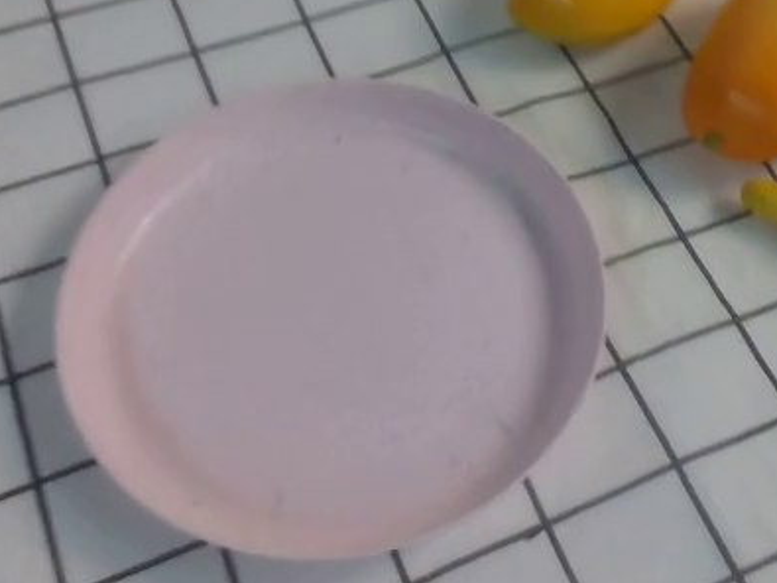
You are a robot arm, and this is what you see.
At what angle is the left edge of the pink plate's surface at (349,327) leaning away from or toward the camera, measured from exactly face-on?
4 degrees away
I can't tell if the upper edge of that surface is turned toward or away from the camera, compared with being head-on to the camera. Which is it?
away
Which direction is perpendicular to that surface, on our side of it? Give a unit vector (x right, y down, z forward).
[-0.04, -0.46, -0.89]
